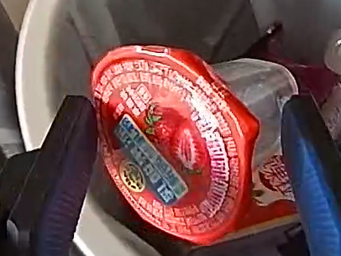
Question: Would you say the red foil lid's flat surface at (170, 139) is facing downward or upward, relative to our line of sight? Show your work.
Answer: Normal (right, down, forward): (-0.56, 0.24, -0.79)
Result: down

